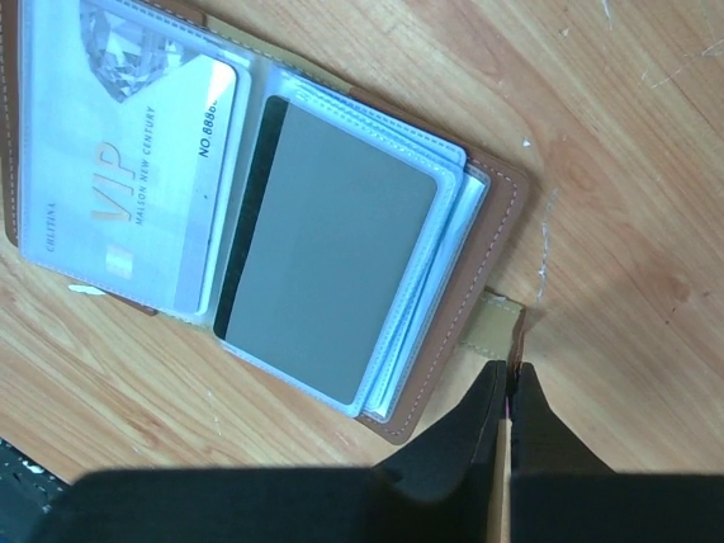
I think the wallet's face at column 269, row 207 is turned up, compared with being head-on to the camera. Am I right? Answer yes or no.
No.
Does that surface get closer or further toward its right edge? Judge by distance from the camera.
Closer.
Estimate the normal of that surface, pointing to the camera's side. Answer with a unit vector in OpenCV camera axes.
x=-0.39, y=0.35, z=-0.85
